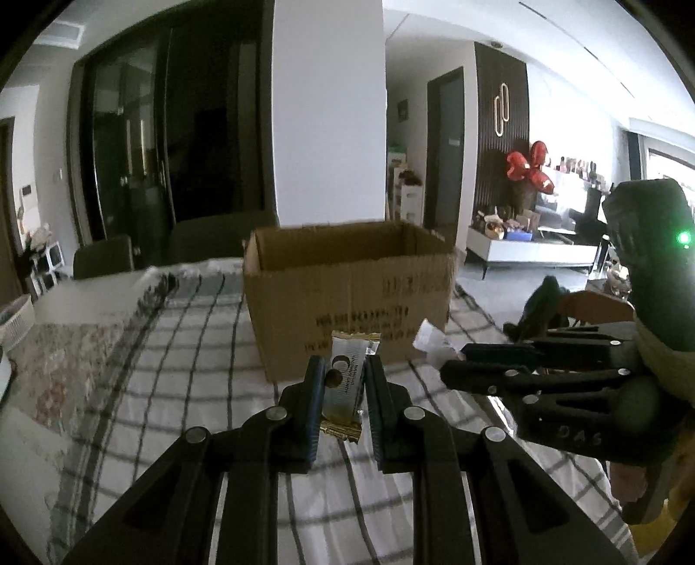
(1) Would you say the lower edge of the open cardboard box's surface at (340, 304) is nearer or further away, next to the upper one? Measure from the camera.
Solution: further away
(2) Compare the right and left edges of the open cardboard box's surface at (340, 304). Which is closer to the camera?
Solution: left
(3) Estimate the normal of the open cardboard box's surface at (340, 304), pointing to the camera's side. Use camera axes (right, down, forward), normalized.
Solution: x=0.23, y=0.47, z=-0.85
